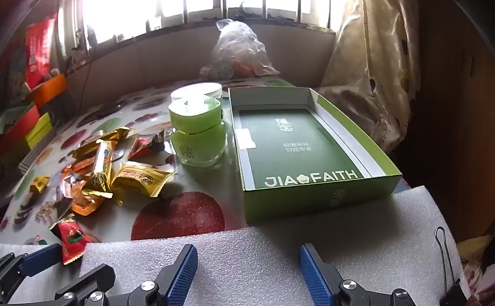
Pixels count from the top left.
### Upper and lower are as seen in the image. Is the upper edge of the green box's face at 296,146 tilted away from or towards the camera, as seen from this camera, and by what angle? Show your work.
Normal (right, down, forward): x=-0.03, y=-0.82, z=-0.57
Result: 57° away

